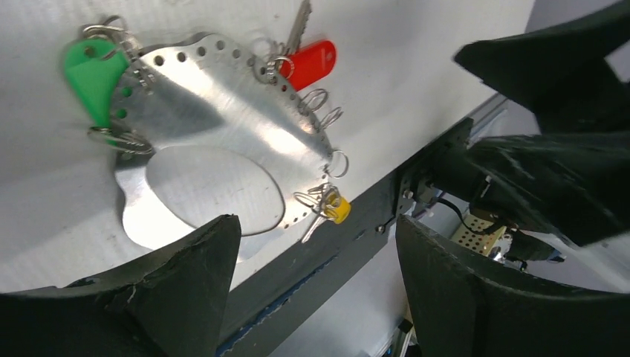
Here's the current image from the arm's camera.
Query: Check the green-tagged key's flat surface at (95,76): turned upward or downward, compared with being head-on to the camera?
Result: down
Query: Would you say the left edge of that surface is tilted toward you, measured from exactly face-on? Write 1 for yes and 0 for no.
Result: 1
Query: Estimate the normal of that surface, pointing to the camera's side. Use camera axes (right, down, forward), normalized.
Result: x=0.75, y=0.36, z=-0.56
